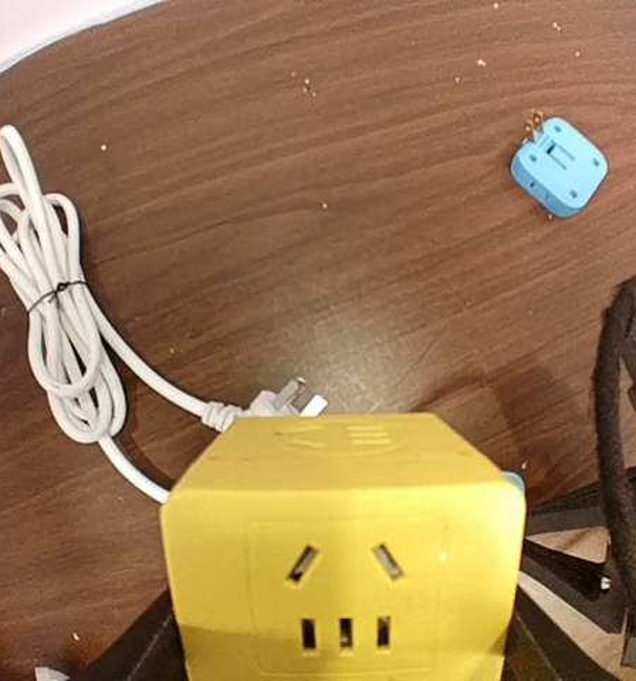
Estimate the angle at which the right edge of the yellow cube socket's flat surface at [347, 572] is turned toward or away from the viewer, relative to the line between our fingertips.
away from the viewer by 3 deg
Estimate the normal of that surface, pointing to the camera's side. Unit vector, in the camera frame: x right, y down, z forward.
(-0.01, -0.01, -1.00)
